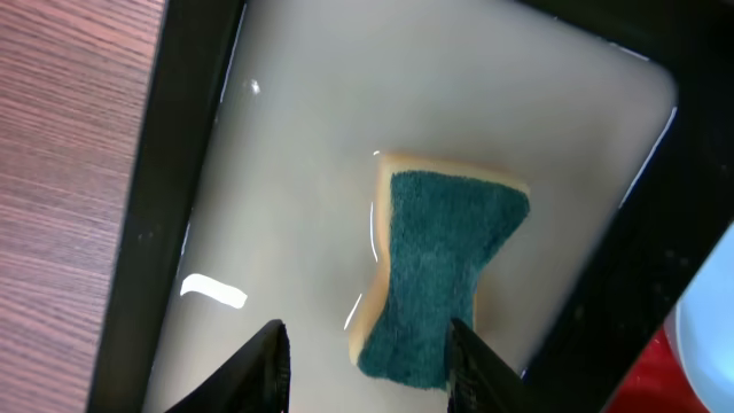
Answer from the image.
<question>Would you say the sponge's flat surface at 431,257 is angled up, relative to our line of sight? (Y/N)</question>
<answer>N</answer>
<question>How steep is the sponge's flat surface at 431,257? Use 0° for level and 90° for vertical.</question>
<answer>1°</answer>
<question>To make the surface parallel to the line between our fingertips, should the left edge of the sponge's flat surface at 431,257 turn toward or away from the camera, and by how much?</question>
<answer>Turn it toward the camera by 1°</answer>
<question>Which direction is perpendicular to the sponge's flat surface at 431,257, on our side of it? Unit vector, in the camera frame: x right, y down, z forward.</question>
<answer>x=-0.03, y=0.25, z=-0.97</answer>
